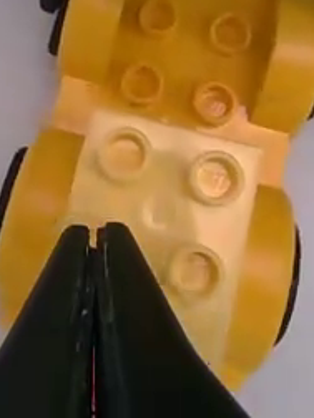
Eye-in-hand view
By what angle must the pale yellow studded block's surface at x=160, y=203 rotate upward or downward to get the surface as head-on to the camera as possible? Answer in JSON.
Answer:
{"turn": "up", "degrees": 1}
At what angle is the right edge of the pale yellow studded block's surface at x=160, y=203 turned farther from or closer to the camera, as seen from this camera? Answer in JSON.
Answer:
{"direction": "farther", "degrees": 5}
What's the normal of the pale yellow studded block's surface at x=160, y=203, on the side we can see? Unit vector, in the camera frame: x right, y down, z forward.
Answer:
(0.08, 0.02, -1.00)
